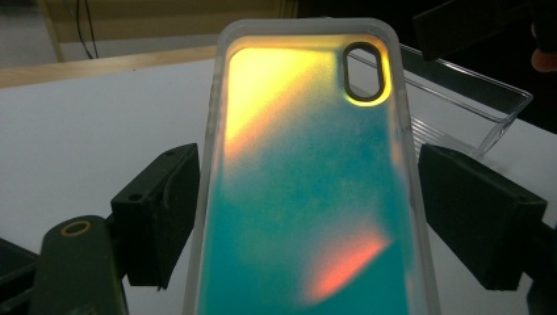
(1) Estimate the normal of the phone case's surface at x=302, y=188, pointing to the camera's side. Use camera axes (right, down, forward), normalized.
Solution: x=-0.05, y=-0.32, z=-0.95
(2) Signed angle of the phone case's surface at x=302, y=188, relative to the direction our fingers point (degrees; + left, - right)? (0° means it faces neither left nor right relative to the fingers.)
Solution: 4
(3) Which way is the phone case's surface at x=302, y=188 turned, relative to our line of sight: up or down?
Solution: up
